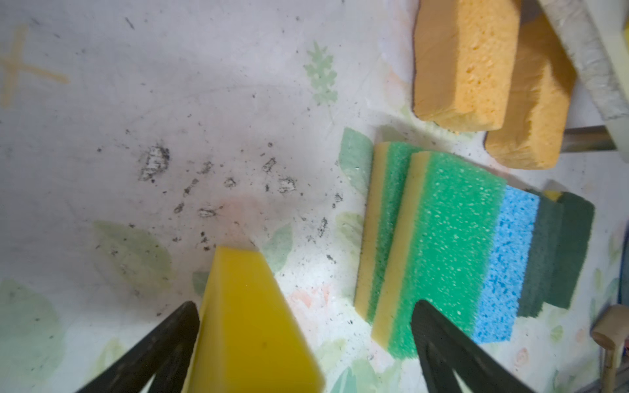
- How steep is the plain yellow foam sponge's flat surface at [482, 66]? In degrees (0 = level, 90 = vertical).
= 1°.
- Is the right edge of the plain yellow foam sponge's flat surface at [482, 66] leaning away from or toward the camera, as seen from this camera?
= Away.
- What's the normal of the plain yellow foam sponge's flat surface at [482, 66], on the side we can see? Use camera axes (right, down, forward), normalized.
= (0.41, 0.12, -0.90)
